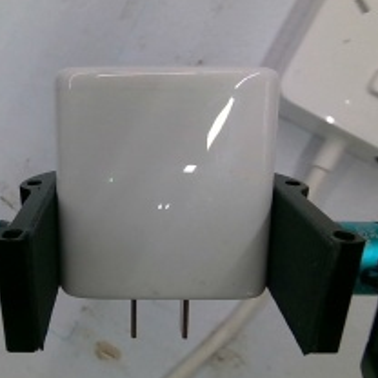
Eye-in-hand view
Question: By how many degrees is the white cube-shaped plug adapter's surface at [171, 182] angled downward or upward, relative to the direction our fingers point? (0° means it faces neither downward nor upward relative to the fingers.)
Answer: 7° upward

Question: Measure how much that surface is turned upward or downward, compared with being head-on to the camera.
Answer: 8° downward

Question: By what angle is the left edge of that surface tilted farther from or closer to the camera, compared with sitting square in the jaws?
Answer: 1° closer to the camera

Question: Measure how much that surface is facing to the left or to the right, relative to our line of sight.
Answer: 7° to the right

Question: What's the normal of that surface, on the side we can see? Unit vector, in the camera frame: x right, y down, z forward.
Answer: x=0.17, y=0.15, z=-0.97

